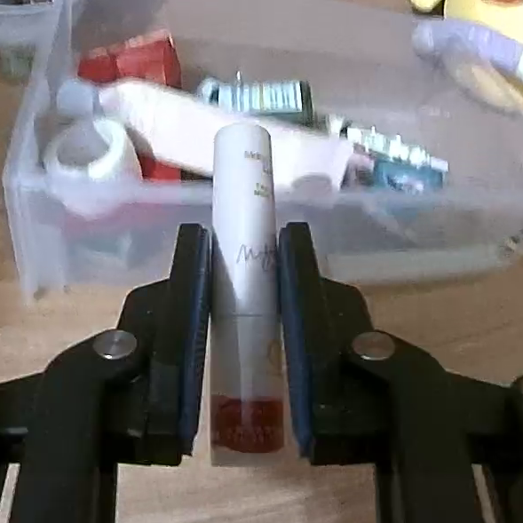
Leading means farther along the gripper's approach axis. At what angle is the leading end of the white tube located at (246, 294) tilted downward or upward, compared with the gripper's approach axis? upward by 38 deg
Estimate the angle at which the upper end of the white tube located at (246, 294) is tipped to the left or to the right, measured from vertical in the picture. to the left by 1 deg
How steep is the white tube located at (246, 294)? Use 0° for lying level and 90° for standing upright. 16 deg
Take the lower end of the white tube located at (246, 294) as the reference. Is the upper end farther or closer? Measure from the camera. farther
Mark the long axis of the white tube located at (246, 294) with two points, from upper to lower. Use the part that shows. (243, 122) and (249, 464)
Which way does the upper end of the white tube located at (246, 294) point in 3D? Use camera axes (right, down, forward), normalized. x=-0.03, y=-0.94, z=0.34
